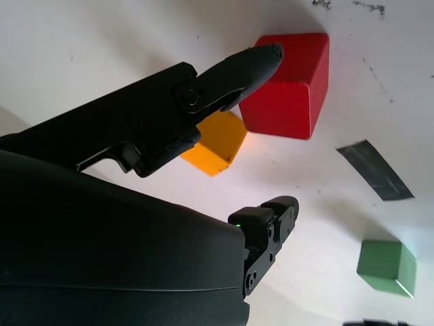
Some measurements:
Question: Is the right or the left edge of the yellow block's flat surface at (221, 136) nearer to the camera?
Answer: Left

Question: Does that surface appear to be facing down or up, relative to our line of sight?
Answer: Up

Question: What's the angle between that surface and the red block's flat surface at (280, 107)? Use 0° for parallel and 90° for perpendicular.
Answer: 86 deg

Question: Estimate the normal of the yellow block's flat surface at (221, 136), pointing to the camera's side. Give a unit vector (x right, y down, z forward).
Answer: x=0.35, y=-0.33, z=-0.88

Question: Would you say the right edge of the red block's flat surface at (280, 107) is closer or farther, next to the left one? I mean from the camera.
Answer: Closer

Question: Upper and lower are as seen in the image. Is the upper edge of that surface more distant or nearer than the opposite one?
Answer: Nearer

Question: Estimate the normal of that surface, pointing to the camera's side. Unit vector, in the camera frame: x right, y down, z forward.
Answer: x=-0.49, y=0.77, z=-0.41

